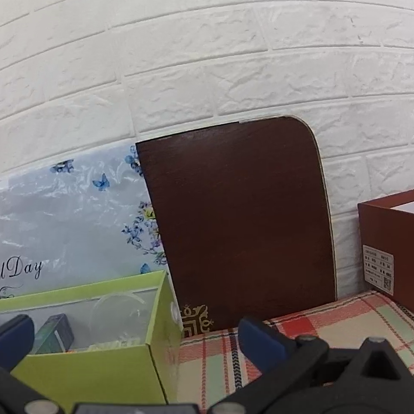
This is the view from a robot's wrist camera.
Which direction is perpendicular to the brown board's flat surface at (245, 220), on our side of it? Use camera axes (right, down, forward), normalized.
[0.06, 0.07, -1.00]
